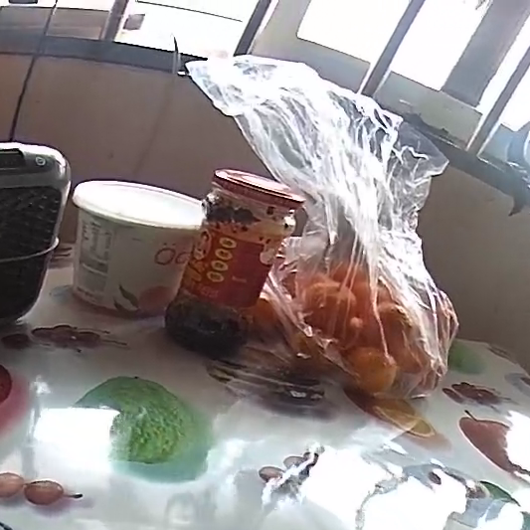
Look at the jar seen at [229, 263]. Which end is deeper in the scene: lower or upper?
lower
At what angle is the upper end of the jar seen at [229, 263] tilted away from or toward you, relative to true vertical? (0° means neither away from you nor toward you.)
2 deg away
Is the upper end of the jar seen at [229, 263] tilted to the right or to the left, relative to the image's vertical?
right
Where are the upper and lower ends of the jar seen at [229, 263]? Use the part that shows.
[264, 177] and [197, 351]
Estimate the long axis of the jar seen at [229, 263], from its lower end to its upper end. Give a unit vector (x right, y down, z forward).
[0.35, -0.91, -0.24]
